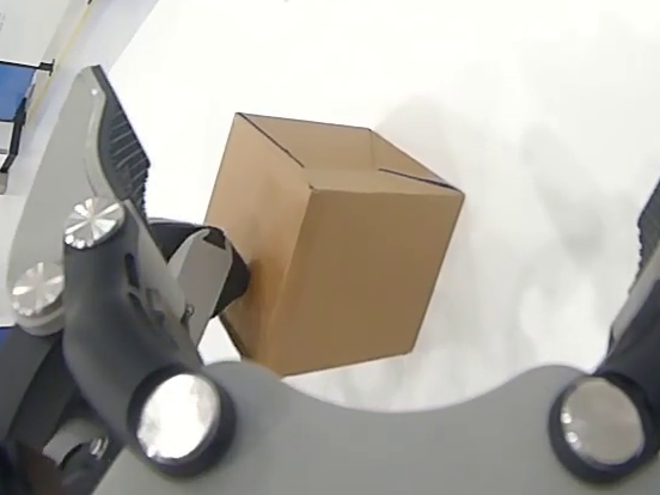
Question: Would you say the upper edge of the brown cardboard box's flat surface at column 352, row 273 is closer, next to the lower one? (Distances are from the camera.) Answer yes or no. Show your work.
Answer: Normal (right, down, forward): (0.44, 0.50, -0.75)
Result: yes

